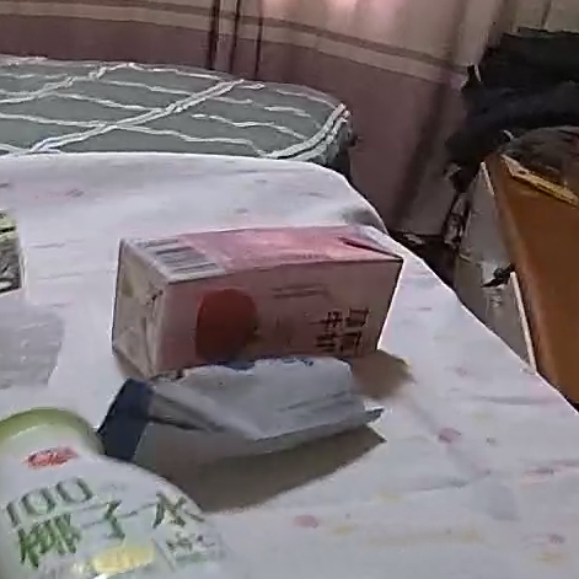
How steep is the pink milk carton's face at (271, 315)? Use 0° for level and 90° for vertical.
87°

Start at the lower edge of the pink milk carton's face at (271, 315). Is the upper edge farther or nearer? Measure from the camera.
Nearer

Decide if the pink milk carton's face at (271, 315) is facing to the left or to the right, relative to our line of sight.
To the right

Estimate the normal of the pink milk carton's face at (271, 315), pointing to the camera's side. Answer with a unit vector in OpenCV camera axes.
(0.63, 0.39, -0.67)

